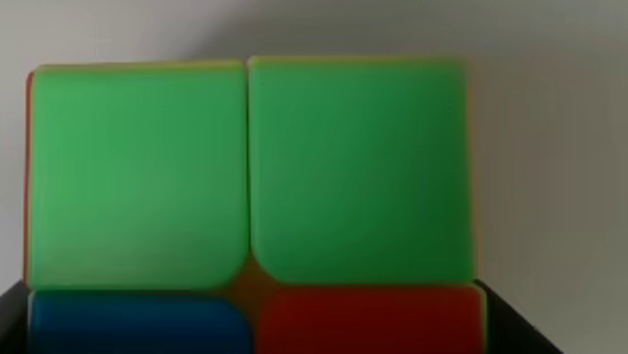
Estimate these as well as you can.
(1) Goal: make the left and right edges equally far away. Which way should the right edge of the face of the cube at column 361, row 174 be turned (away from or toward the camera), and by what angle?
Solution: turn it toward the camera by 9°
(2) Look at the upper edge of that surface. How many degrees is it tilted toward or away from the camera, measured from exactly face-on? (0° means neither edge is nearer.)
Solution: away by 1°
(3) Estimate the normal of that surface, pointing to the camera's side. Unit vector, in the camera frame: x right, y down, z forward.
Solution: x=0.08, y=-0.01, z=-1.00
